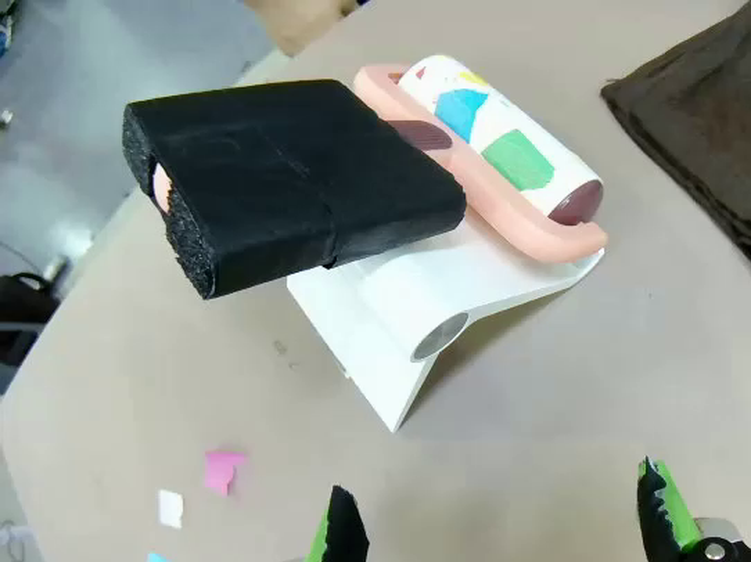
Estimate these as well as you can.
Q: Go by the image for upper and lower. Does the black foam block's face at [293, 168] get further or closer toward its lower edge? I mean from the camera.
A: Closer
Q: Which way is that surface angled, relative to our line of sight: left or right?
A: Right
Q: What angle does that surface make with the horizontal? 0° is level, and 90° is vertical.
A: 46 degrees
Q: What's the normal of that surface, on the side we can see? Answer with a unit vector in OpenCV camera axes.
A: x=0.31, y=-0.64, z=-0.70
